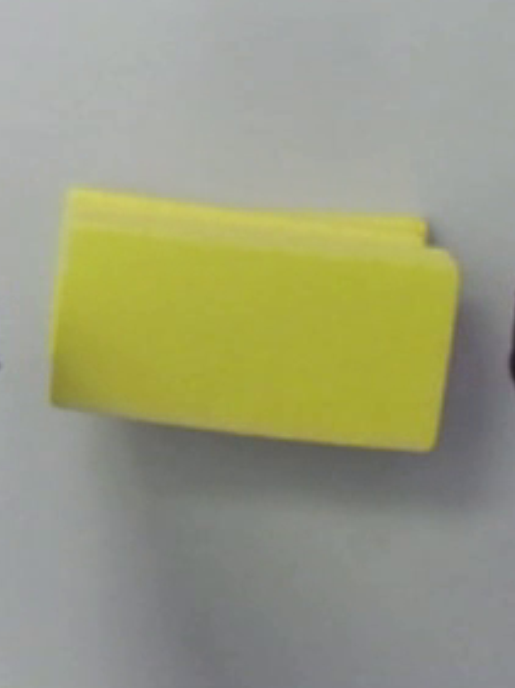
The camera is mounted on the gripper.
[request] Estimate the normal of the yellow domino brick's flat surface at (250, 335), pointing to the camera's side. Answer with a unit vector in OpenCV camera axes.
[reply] x=-0.02, y=0.20, z=-0.98
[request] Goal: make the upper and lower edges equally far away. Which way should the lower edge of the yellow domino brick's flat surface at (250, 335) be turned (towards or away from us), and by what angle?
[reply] Turn it 11 degrees towards us.
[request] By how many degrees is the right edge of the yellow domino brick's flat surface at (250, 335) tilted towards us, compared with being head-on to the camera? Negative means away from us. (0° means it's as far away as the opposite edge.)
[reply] 2
